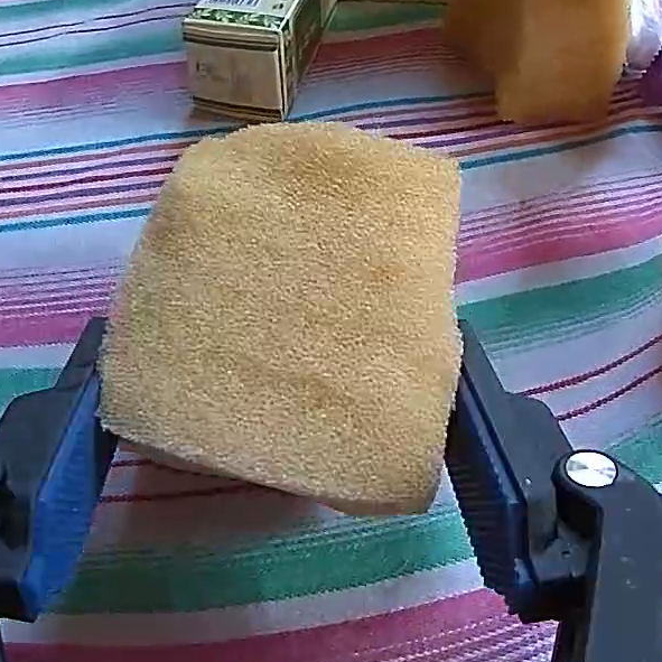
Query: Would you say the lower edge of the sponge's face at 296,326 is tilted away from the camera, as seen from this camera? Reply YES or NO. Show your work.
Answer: Normal (right, down, forward): x=-0.05, y=-0.43, z=-0.90
Result: NO
